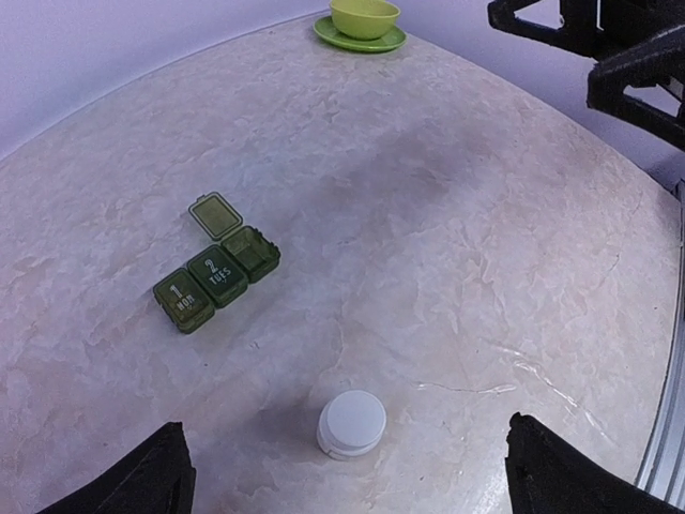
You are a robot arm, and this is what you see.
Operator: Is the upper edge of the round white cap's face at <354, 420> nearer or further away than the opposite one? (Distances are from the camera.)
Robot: further away
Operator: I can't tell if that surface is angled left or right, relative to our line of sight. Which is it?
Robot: right
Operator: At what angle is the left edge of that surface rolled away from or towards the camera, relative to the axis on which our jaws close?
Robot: 8 degrees towards
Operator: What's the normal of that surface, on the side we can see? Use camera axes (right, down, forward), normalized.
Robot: x=0.11, y=-0.56, z=-0.82
